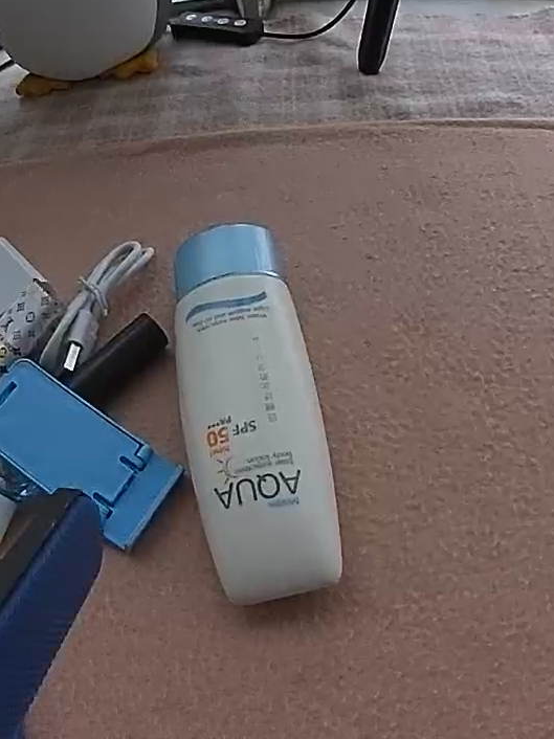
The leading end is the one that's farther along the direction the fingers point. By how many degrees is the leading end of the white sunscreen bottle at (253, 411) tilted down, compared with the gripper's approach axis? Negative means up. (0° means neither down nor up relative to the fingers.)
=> -41
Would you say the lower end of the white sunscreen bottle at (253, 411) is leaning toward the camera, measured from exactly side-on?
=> yes
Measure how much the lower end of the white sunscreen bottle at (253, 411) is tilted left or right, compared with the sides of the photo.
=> right by 10 deg
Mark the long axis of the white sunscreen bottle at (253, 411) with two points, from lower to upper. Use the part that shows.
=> (289, 597) and (222, 225)
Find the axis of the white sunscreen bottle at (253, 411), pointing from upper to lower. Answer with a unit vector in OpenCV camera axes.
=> x=0.17, y=0.85, z=-0.50
